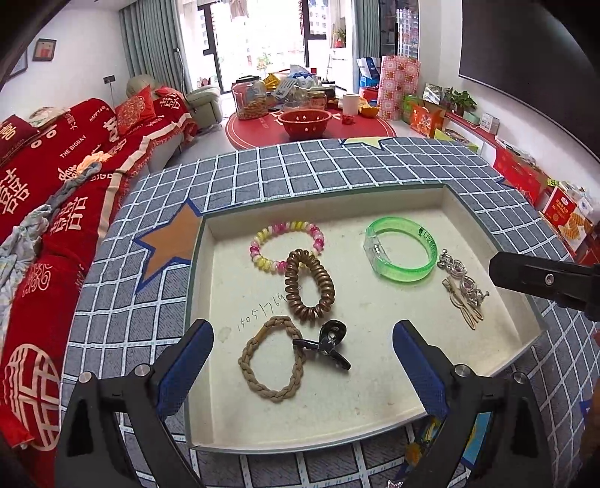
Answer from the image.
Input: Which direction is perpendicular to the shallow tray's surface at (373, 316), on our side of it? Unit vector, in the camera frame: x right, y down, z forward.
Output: [-0.07, -0.67, -0.74]
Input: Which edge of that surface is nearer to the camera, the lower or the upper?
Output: the lower edge
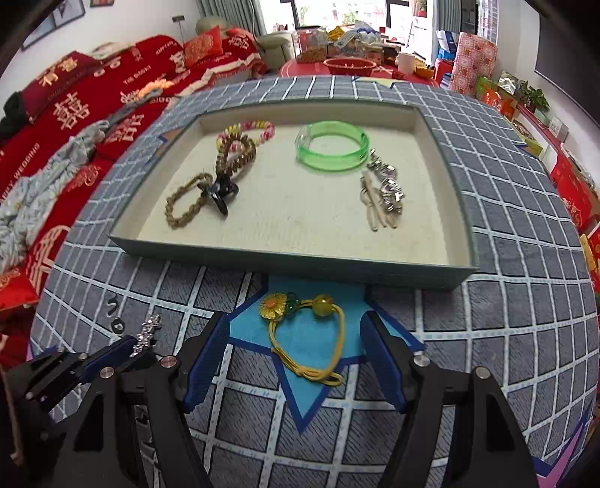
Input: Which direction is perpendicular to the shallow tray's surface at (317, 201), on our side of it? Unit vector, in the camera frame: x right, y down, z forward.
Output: [-0.11, -0.53, -0.84]
